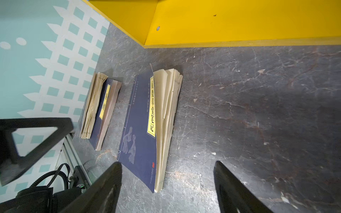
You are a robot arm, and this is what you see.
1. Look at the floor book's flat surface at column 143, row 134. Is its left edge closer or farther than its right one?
farther
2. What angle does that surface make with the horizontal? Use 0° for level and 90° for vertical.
6 deg
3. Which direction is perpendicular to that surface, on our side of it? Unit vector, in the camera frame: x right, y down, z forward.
x=-0.64, y=-0.21, z=-0.74
